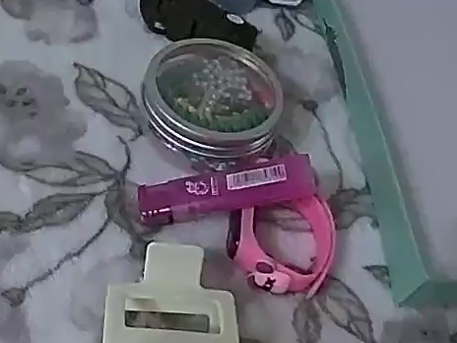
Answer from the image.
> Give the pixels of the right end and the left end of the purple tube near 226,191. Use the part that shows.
315,173 and 137,209
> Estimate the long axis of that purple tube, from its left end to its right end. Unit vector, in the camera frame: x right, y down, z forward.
[0.98, -0.20, -0.05]
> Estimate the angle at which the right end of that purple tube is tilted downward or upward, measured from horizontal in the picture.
upward by 11°
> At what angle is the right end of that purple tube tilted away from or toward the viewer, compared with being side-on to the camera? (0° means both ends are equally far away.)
toward the viewer by 4°
